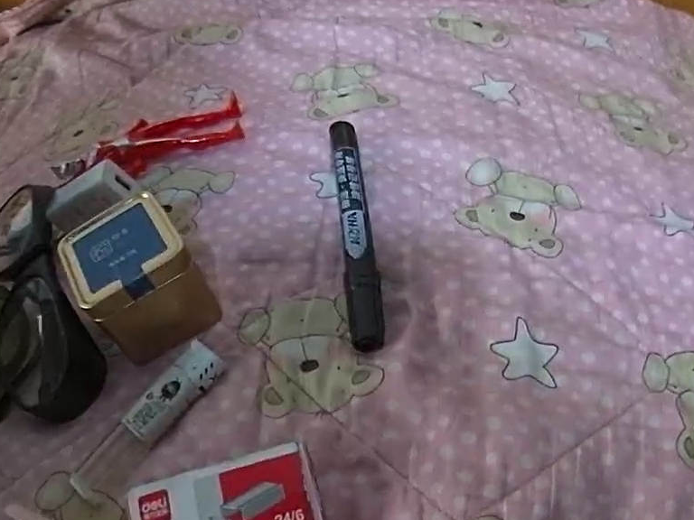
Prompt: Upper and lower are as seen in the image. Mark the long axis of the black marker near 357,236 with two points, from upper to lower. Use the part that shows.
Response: 339,121 and 369,352

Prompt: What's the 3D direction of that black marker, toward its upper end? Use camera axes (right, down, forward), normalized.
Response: x=-0.06, y=-0.80, z=0.60

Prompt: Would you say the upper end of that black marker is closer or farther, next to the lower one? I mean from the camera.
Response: Farther.

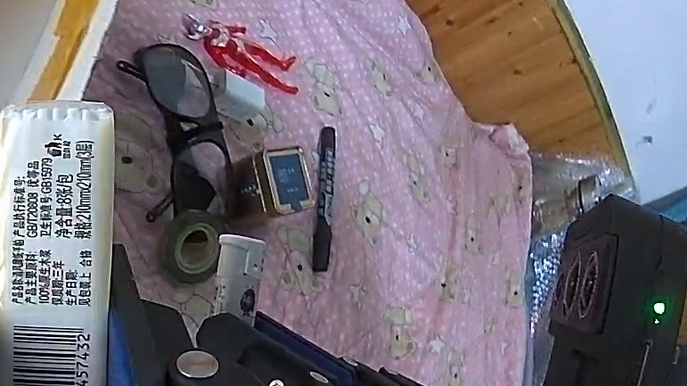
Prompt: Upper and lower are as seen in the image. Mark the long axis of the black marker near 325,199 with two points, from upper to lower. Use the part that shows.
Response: 327,126 and 319,271

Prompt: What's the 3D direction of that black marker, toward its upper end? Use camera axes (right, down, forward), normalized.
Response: x=0.02, y=-0.92, z=0.40

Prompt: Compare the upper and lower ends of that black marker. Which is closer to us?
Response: Lower.

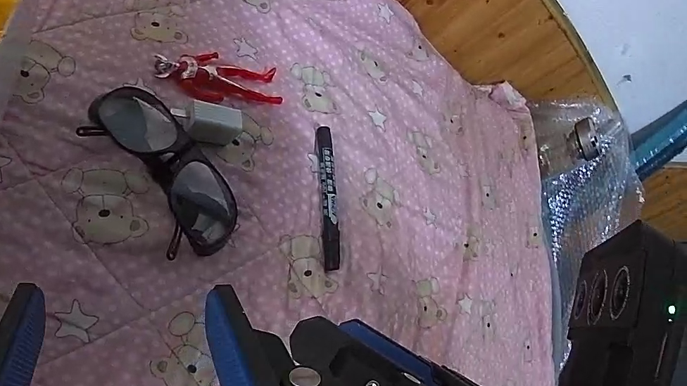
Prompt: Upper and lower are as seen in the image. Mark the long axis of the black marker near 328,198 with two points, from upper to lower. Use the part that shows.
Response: 322,126 and 331,271

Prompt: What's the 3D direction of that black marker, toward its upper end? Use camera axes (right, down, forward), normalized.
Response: x=-0.08, y=-0.95, z=0.31

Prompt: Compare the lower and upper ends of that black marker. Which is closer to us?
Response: Lower.

